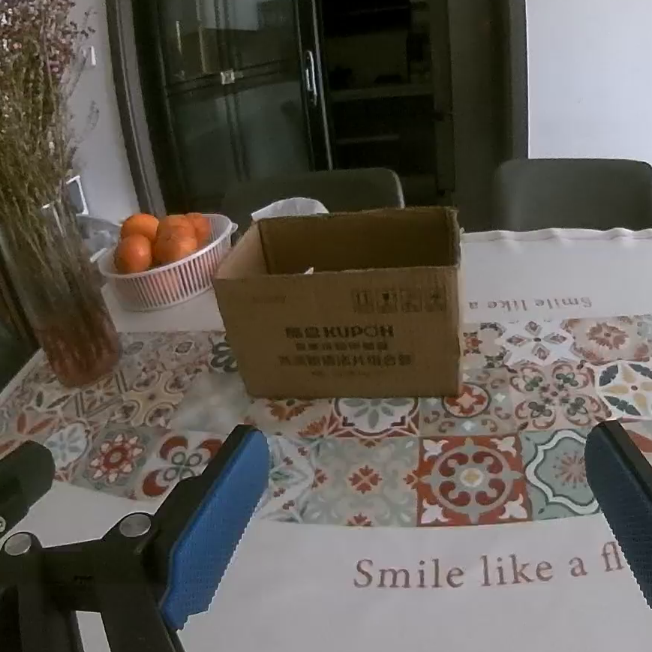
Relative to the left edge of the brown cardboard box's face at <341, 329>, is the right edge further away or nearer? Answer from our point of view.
nearer

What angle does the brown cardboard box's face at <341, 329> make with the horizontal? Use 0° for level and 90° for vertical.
89°

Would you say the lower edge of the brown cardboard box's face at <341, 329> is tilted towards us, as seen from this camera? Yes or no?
no

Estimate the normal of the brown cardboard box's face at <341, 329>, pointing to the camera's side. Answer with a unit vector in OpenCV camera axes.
(-0.20, 0.57, -0.80)

